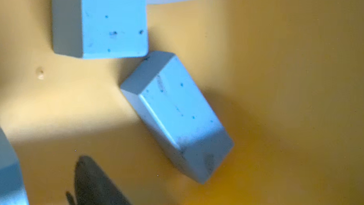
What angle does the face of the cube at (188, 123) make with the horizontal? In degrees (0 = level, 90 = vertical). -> 2 degrees
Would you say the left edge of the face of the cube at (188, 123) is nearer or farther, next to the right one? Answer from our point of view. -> nearer
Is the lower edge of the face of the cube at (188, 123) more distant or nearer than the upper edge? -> more distant
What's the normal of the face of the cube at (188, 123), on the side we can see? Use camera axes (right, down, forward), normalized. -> (0.70, 0.26, -0.66)
